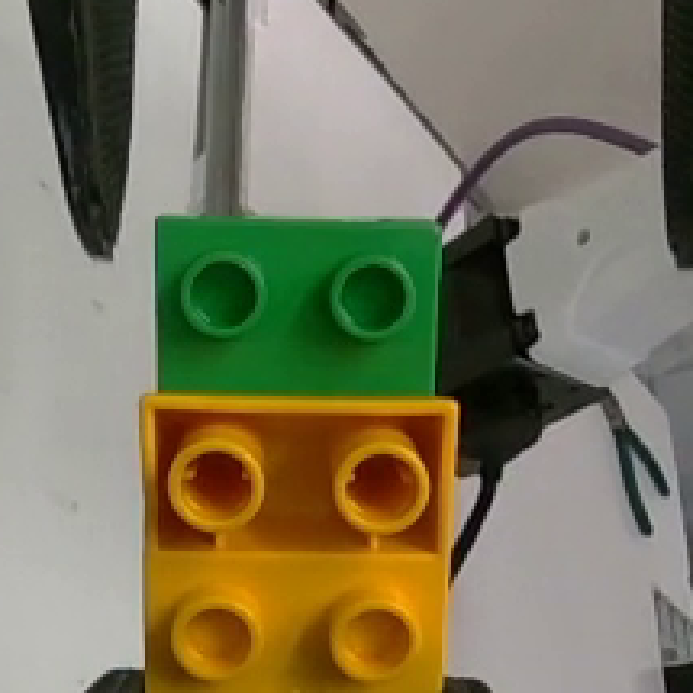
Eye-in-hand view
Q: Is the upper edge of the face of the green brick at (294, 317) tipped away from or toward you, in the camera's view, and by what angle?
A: Away from me by 8 deg
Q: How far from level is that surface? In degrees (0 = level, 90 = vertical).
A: 58 deg
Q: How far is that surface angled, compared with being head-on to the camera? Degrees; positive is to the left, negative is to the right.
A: 0
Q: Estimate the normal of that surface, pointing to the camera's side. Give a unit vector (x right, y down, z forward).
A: x=0.03, y=-0.12, z=-0.99
